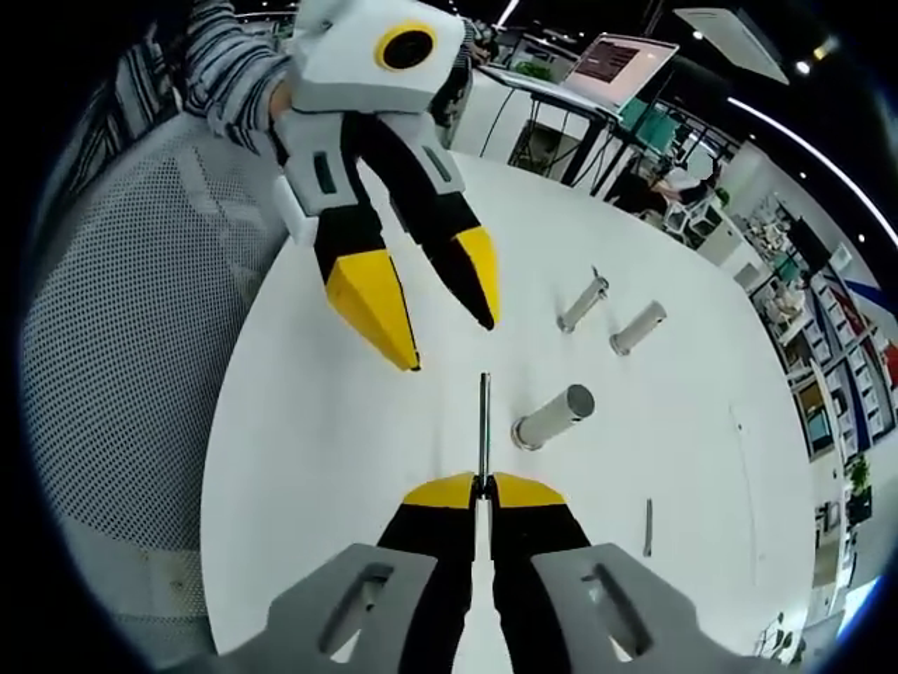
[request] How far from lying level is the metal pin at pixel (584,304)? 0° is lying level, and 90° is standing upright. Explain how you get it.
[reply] Ends: upper (607,279); lower (560,328)
Axis, lower to upper (right, down, forward): [0.26, -0.52, -0.81]
Up: [0.23, -0.54, -0.81]
Result: 88°
